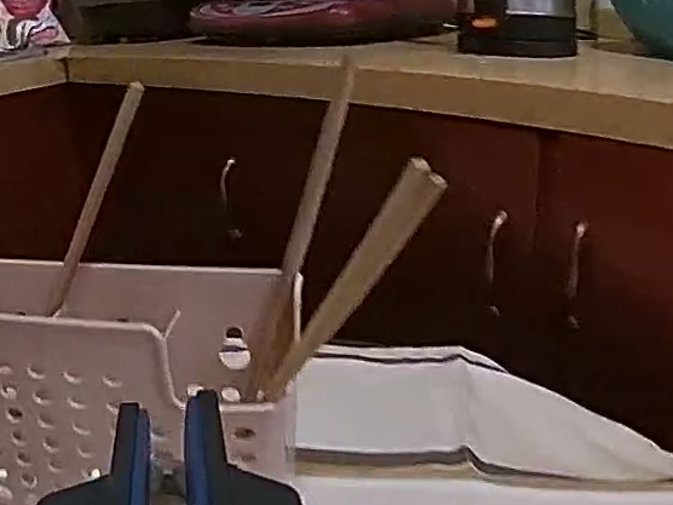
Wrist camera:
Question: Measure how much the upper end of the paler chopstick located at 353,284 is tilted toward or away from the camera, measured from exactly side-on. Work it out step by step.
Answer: Ends: upper 435,169; lower 266,397
Axis, lower to upper (right, down, forward): (0.46, -0.67, -0.58)
Result: Toward the camera by 38 deg.

